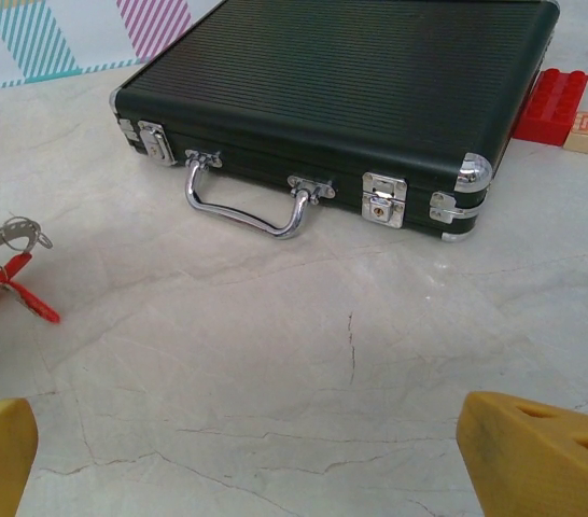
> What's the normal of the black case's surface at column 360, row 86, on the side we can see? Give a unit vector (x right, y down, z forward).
x=-0.10, y=-0.60, z=-0.79
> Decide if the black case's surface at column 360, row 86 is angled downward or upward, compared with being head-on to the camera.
Upward
